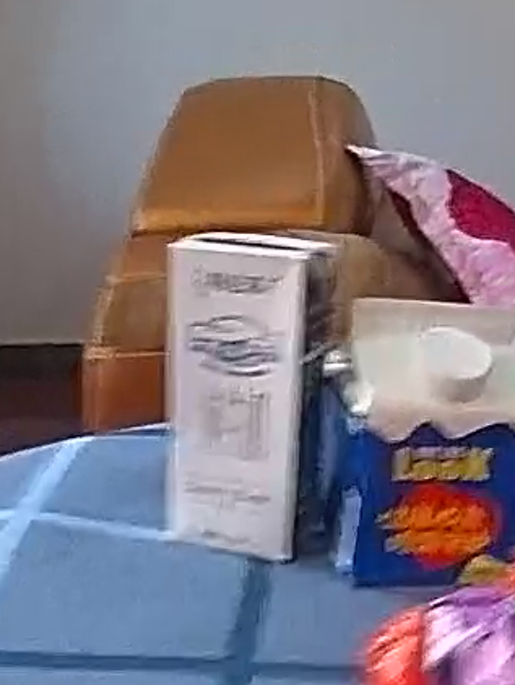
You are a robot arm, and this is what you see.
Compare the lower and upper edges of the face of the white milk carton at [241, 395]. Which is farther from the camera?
The lower edge

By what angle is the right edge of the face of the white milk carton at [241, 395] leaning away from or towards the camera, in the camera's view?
24 degrees towards the camera

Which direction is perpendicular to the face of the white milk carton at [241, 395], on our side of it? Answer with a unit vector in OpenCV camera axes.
(-0.38, 0.20, -0.90)

